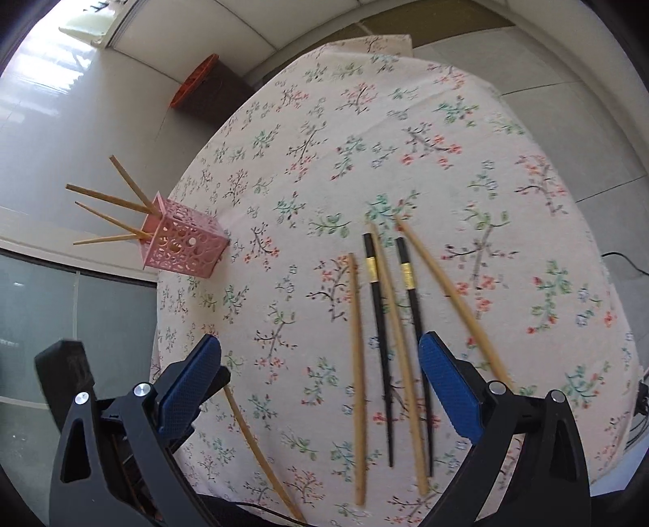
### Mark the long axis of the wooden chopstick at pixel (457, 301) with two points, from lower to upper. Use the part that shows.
(509, 391) and (394, 216)

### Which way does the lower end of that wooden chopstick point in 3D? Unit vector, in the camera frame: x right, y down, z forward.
x=0.44, y=0.77, z=-0.46

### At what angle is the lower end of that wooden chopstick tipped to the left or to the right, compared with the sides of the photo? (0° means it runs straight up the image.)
33 degrees right

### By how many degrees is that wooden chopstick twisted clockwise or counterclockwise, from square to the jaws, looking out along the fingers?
34 degrees CCW

